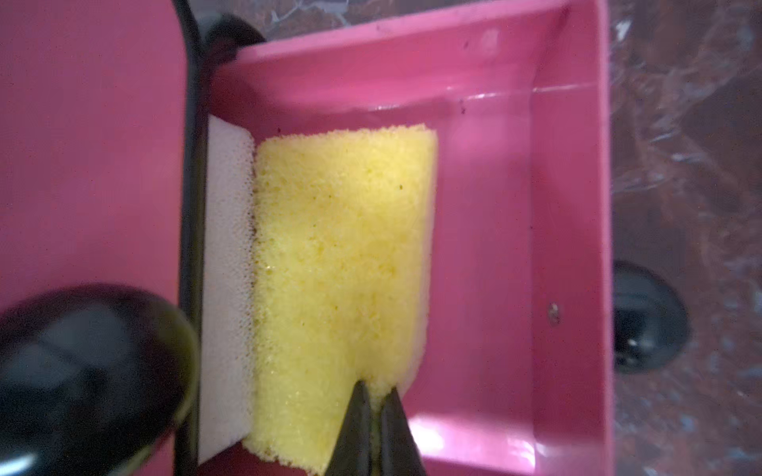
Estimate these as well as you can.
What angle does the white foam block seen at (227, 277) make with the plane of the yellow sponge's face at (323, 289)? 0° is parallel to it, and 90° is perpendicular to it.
2 deg

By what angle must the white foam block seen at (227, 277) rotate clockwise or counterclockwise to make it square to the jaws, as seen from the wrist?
0 deg

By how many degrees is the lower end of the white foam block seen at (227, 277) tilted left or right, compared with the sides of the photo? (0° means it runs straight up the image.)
Left by 1 deg

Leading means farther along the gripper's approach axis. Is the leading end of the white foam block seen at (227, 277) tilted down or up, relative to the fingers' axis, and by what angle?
Up by 62 deg

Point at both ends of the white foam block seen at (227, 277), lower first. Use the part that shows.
(223, 455) and (231, 120)

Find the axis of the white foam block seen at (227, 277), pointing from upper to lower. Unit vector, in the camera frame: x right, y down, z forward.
x=-0.01, y=1.00, z=-0.03

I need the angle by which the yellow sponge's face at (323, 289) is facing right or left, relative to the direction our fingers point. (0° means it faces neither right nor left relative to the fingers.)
Left by 9 deg

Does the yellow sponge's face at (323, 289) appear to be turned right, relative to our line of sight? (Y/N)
N

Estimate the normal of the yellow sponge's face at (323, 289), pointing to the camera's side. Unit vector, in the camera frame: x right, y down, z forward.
x=-0.10, y=-0.07, z=-0.99

